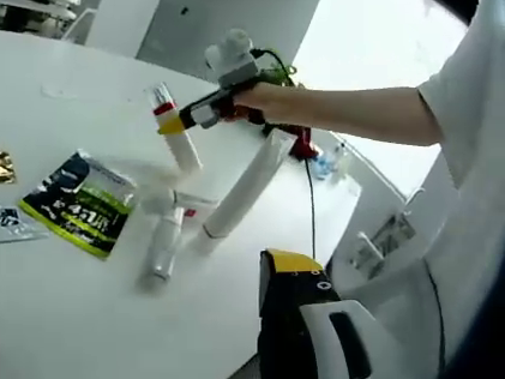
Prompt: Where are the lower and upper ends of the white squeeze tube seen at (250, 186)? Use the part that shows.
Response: (209, 236) and (287, 131)

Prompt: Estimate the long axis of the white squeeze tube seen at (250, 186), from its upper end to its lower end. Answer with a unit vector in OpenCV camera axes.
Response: x=-0.58, y=0.74, z=0.34

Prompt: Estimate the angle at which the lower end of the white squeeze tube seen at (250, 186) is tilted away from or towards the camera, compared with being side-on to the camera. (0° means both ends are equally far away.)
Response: 21° away from the camera

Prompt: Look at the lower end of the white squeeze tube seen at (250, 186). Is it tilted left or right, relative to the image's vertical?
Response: left

